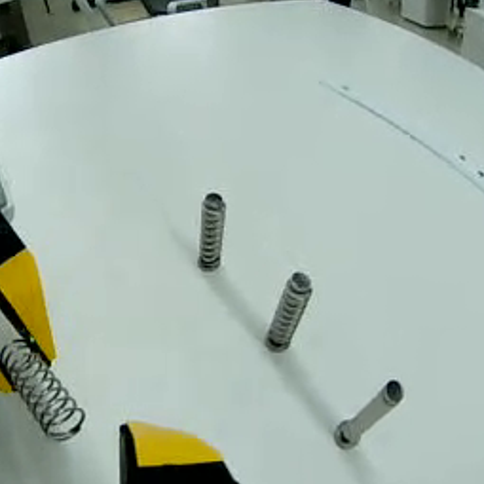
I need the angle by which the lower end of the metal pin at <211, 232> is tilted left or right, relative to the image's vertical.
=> 5 degrees left
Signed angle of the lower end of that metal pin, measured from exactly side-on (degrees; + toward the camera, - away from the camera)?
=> -44
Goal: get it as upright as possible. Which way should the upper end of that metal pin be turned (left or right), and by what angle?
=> 0 degrees
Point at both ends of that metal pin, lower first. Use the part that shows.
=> <208, 270> and <214, 194>
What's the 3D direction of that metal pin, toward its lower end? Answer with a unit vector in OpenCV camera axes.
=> [-0.12, 0.71, 0.69]
